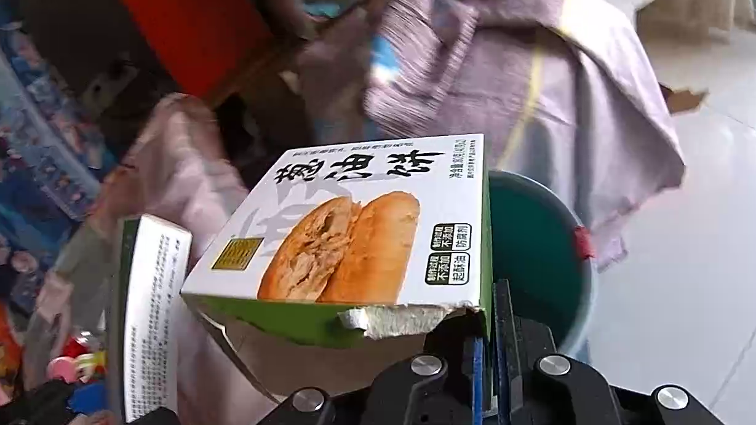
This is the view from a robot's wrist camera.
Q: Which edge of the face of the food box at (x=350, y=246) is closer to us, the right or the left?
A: Right
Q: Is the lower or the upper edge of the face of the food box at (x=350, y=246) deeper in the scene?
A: Upper
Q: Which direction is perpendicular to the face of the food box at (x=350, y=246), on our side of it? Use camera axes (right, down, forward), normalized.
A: x=-0.23, y=-0.79, z=-0.57
